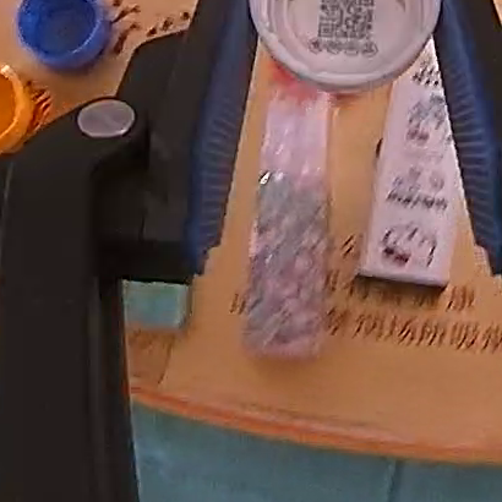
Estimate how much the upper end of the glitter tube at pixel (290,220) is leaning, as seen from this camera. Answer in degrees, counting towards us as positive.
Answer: -14
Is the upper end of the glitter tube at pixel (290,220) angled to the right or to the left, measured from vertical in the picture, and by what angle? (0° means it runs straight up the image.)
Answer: 3° right
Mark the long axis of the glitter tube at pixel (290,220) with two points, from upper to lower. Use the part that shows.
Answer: (296,78) and (284,359)
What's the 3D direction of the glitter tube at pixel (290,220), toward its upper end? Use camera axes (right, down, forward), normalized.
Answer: x=0.07, y=-0.98, z=0.18
